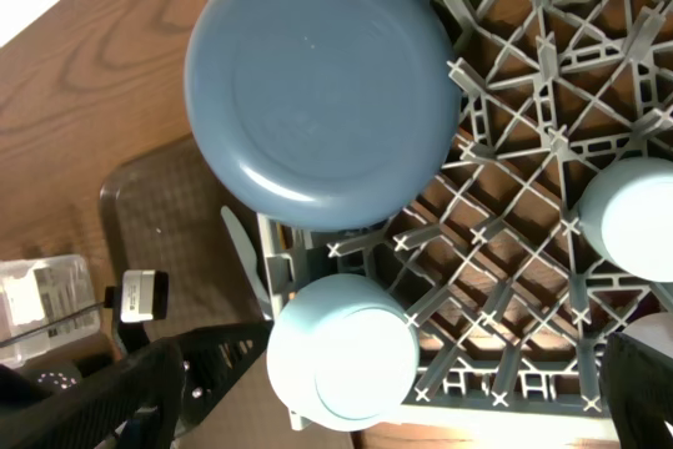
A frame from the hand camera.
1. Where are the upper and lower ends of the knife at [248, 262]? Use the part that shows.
[227, 205] and [270, 319]
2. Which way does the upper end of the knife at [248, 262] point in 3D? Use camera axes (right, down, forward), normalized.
[-0.37, -0.92, 0.15]
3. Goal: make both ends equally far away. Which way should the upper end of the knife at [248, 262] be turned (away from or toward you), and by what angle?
Turn it toward me by 8 degrees
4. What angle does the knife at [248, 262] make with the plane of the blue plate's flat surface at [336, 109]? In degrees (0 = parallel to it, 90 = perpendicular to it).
13 degrees
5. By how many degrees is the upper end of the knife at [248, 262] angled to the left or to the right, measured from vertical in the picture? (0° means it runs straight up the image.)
To the left by 21 degrees
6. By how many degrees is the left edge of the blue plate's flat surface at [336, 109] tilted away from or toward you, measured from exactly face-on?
Away from me by 1 degree
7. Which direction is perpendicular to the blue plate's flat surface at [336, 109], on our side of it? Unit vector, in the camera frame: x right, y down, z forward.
[-0.02, 0.09, -1.00]
